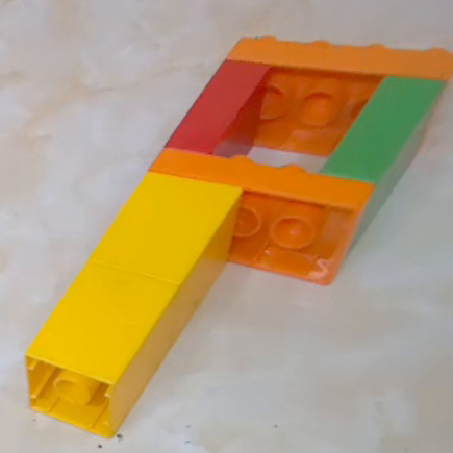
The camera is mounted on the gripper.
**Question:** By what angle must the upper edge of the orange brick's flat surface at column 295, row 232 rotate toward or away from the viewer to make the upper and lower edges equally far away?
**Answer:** Turn it 45 degrees away from the viewer.

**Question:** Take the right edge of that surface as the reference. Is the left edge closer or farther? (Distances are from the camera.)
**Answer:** Farther.

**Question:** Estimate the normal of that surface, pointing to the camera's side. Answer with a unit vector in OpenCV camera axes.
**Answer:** x=-0.34, y=0.67, z=-0.66

